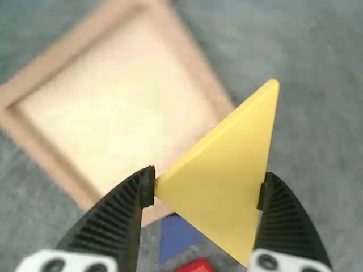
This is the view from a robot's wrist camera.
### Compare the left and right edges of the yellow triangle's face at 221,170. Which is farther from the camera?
right

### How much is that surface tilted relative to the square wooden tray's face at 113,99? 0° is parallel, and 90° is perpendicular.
6 degrees

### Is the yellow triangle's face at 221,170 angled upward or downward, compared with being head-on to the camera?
down

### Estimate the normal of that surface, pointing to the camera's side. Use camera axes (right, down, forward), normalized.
x=0.08, y=0.44, z=-0.89

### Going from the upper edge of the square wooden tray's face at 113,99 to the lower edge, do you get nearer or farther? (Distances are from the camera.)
farther

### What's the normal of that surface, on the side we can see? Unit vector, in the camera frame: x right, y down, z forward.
x=0.02, y=0.37, z=-0.93

